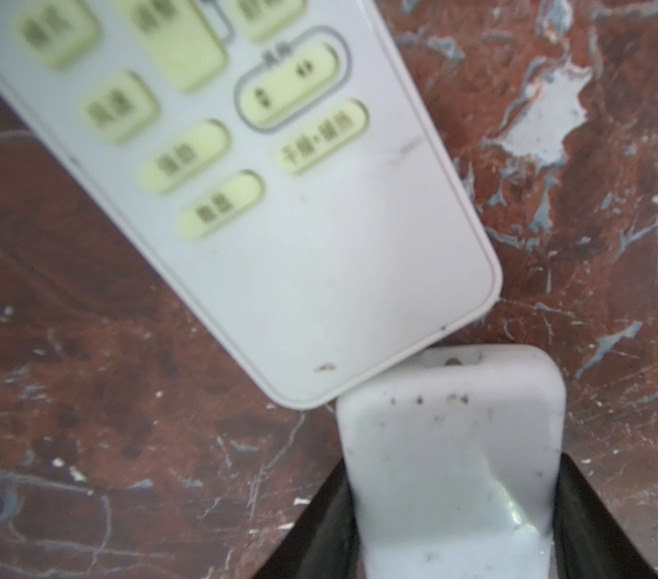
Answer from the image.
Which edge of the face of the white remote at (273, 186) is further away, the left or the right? Left.
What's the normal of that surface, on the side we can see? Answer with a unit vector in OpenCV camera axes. (-0.29, 0.34, -0.89)
